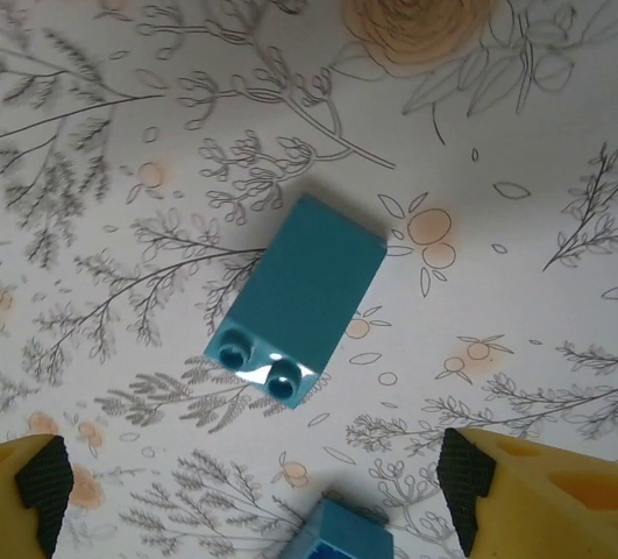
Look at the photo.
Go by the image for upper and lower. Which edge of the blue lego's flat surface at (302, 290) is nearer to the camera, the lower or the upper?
The lower edge

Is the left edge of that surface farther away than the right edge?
No

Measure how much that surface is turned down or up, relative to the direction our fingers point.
Up by 39 degrees

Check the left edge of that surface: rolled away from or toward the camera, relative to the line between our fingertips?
Toward the camera

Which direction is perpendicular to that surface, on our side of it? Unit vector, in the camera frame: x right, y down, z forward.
x=0.28, y=-0.24, z=-0.93

